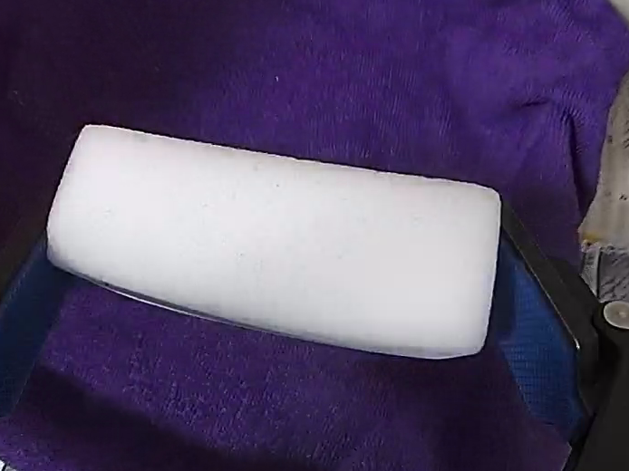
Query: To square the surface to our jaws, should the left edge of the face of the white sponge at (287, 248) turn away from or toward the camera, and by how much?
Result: Turn it toward the camera by 6°
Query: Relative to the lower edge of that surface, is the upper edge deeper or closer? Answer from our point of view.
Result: Deeper
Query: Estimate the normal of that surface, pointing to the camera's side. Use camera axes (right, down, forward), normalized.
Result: x=-0.03, y=-0.21, z=-0.98
